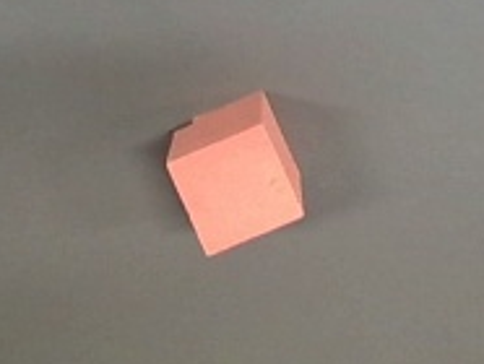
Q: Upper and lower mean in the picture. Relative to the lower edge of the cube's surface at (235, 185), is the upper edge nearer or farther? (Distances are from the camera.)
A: nearer
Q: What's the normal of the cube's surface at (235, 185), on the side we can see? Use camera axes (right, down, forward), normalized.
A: (-0.01, 0.36, -0.93)
